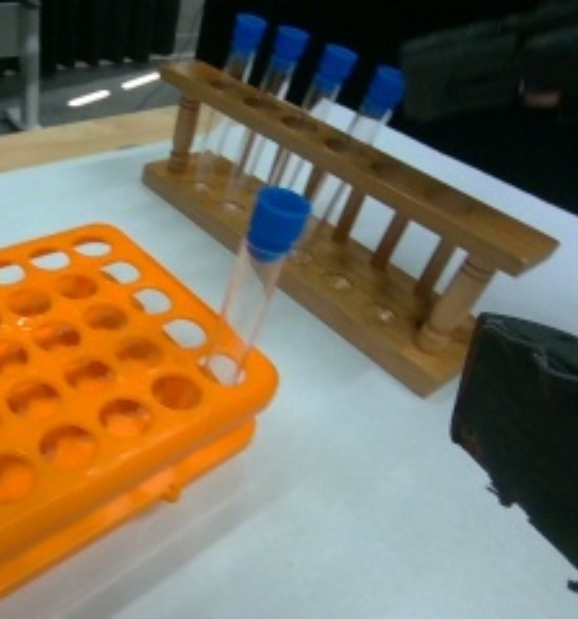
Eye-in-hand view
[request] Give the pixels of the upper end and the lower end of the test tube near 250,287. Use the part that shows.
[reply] 286,189 and 216,381
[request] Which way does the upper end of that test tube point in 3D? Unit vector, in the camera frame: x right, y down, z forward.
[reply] x=0.31, y=-0.72, z=-0.62
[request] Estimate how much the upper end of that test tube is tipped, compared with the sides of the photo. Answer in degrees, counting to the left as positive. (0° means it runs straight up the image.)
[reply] -20
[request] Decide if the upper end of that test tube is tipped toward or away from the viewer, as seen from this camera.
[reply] toward the viewer
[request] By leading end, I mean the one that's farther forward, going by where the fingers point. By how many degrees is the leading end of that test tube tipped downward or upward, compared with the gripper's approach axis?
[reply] 64° downward
